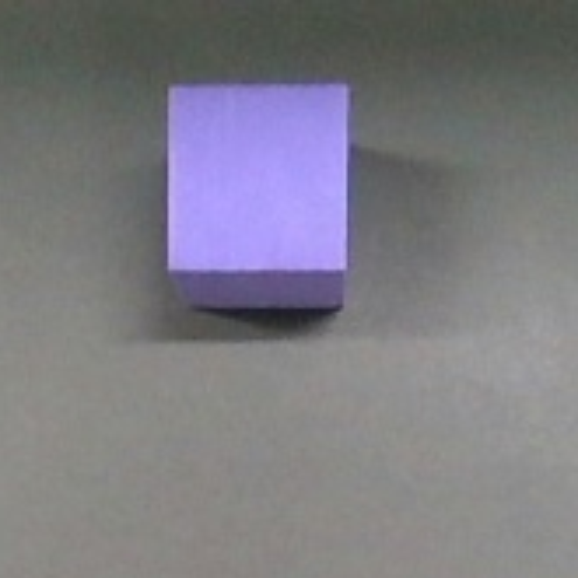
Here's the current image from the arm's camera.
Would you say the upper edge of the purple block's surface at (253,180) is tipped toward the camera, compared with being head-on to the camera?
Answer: no
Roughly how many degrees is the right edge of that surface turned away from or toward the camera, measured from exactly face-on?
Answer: toward by 4 degrees
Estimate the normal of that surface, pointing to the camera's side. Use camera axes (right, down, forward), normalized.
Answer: (-0.04, -0.19, -0.98)
